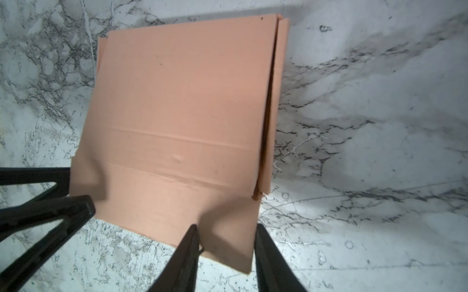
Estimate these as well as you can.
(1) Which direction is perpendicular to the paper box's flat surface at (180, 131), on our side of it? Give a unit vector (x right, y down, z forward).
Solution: [-0.23, -0.09, -0.97]
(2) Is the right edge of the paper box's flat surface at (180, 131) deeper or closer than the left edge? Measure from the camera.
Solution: closer
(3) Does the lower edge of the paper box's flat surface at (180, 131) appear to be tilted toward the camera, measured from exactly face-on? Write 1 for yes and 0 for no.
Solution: 1
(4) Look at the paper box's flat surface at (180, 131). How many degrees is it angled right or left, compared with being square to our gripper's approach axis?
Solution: left by 20°
